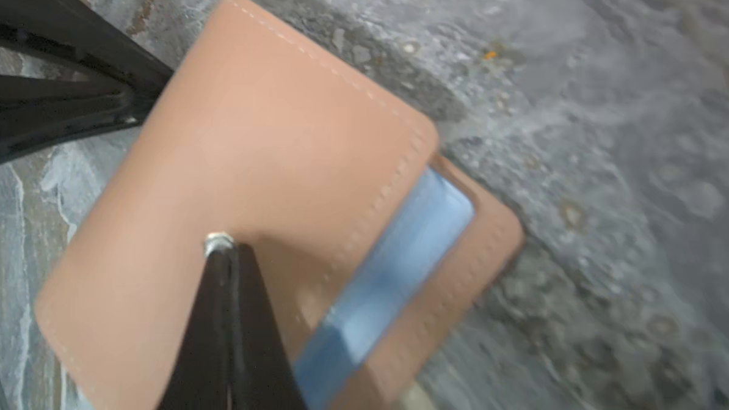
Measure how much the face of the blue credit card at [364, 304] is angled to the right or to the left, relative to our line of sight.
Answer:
8 deg to the right
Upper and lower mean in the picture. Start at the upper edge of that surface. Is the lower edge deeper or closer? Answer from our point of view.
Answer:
deeper
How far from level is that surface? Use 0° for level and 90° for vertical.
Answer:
19 deg
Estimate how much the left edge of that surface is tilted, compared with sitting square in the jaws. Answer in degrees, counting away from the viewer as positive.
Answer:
10
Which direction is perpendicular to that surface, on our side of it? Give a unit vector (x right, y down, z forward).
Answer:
[0.14, 0.29, -0.95]
